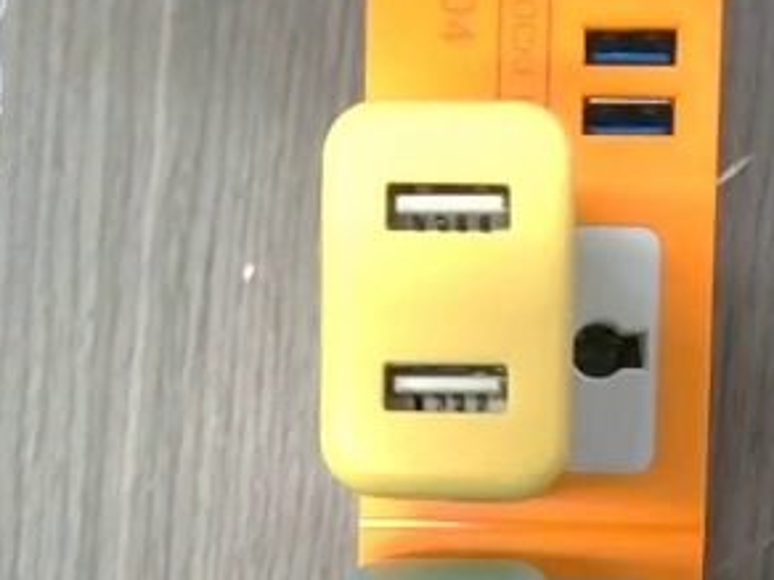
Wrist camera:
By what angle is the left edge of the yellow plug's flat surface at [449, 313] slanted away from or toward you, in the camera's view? 1° away
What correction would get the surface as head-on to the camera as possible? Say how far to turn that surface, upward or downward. turn it 6° down
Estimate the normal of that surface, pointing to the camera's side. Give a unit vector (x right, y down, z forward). [-0.08, -0.13, -0.99]
